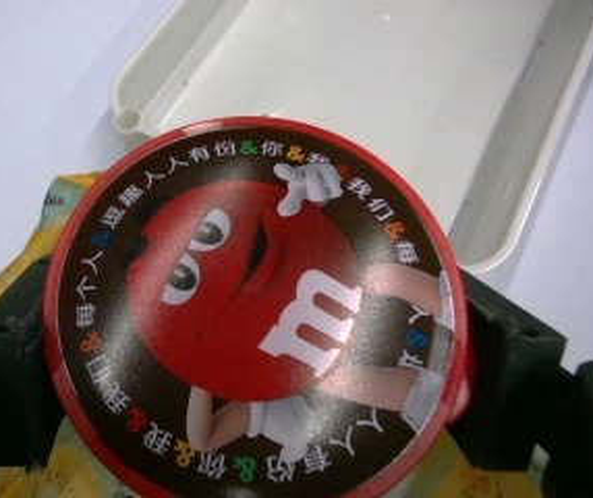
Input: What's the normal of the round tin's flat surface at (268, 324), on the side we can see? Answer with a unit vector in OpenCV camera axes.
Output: [0.15, -0.29, -0.95]
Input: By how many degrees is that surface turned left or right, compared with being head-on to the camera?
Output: right by 6 degrees
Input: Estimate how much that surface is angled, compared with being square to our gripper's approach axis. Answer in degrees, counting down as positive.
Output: -34
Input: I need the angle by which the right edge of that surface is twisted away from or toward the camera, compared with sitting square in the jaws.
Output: toward by 3 degrees
